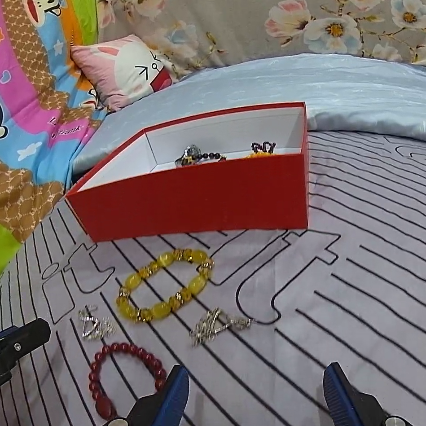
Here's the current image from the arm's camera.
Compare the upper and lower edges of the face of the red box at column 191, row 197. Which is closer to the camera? upper
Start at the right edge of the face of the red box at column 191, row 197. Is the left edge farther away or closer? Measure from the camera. farther away
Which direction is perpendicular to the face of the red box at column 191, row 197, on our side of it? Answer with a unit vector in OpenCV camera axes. (-0.25, 0.61, -0.76)
